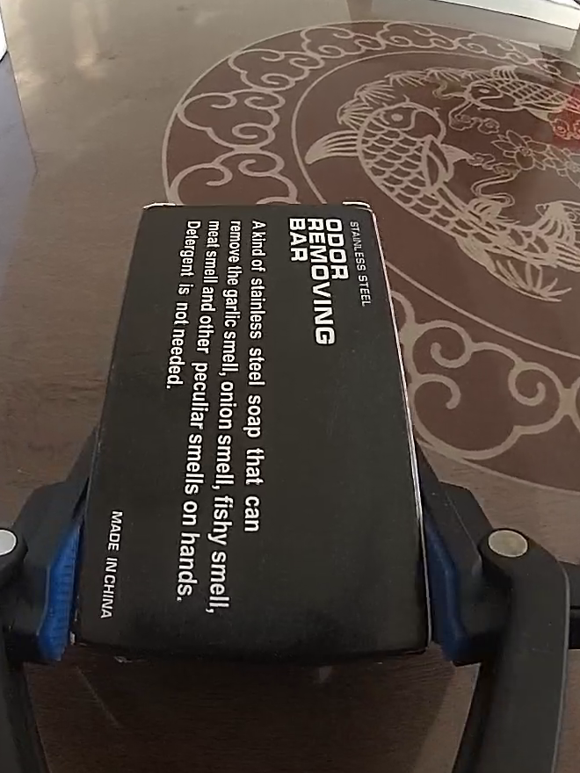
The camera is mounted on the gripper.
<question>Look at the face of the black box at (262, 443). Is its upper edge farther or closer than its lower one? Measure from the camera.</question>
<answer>Farther</answer>
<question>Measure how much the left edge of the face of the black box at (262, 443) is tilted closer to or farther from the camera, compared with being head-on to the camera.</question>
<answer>Closer by 1 degree</answer>
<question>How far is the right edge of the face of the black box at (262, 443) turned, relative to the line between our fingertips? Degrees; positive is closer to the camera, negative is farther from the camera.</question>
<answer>1</answer>
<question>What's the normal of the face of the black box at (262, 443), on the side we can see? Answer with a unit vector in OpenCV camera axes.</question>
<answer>x=0.06, y=-0.54, z=-0.84</answer>
